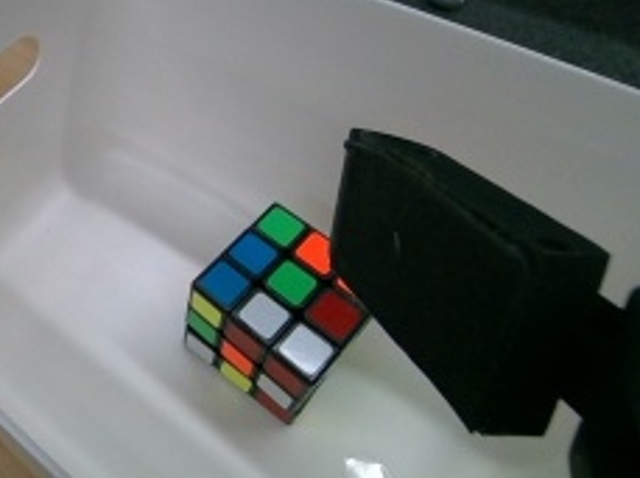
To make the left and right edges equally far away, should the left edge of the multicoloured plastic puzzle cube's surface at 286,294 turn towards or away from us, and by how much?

turn it away from us by 12°

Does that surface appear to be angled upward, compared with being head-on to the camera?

yes

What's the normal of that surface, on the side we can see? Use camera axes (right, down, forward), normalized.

x=0.23, y=-0.51, z=-0.83

